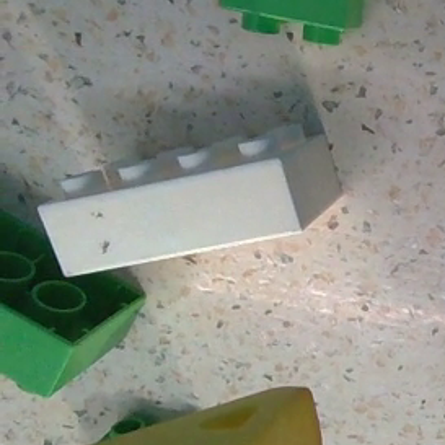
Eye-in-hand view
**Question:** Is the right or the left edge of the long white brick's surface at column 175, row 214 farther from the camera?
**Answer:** the left edge

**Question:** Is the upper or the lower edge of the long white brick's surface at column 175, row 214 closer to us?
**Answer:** the upper edge

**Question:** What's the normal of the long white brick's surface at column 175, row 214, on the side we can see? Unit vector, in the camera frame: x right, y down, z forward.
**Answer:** (-0.45, 0.31, -0.84)

